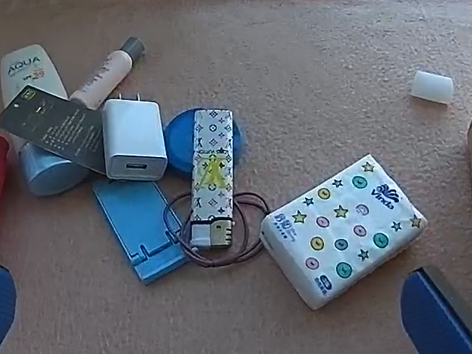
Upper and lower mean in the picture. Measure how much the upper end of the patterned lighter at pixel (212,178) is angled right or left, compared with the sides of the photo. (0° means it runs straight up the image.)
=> 2° right.
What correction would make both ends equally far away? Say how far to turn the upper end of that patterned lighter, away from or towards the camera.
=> Turn it 15° towards the camera.
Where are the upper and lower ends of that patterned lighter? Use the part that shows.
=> (215,109) and (209,248)
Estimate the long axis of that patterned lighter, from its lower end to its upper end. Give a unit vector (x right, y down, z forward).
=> x=0.03, y=-0.97, z=0.26
